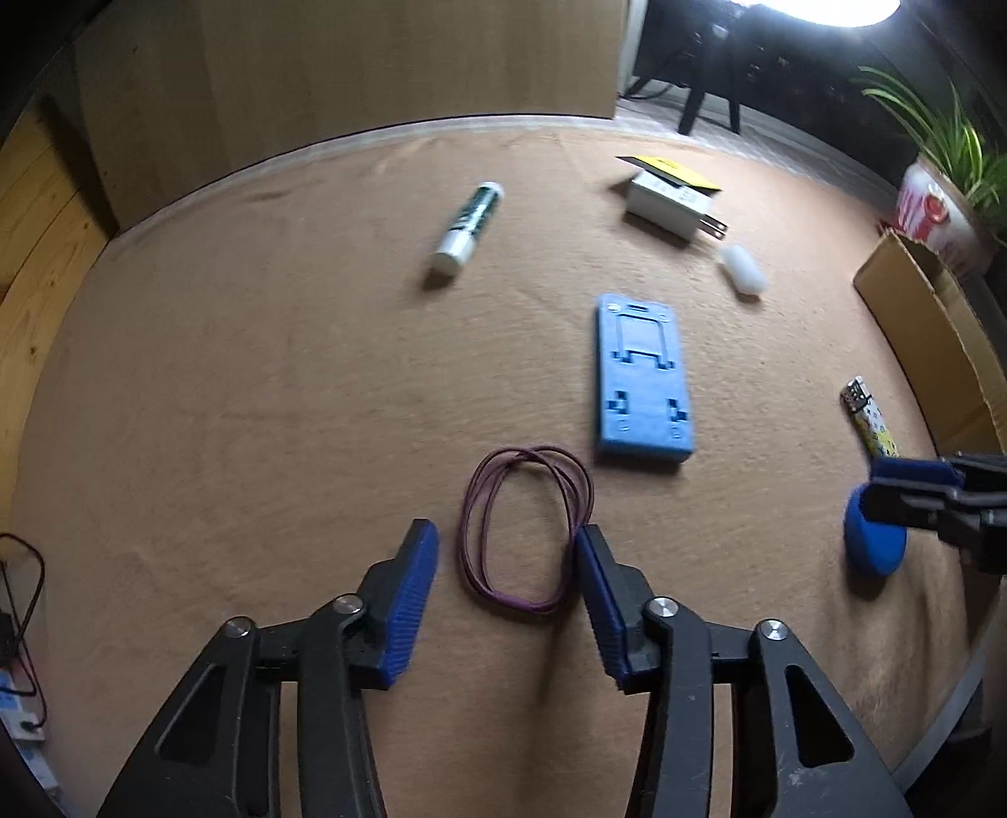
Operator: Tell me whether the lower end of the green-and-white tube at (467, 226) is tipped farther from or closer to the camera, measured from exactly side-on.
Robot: closer
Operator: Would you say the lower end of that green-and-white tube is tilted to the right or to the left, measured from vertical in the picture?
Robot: left
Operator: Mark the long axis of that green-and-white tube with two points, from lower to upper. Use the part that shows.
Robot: (442, 273) and (494, 181)
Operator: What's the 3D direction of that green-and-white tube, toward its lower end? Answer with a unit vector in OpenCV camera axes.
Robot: x=-0.26, y=0.87, z=-0.42
